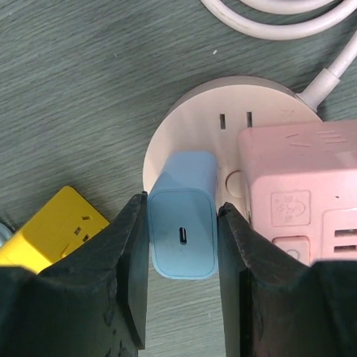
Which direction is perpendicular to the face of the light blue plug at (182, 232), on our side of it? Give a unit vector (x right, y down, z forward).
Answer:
(-0.15, 0.32, -0.94)
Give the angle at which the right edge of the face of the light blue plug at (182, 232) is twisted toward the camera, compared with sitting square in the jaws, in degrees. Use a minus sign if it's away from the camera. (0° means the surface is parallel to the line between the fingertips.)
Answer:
6
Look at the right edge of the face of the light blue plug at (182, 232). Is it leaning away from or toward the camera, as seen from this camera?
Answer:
Toward
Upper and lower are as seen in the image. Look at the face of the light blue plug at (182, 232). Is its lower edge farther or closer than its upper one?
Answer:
Farther
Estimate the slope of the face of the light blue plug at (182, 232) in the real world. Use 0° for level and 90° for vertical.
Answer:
5°
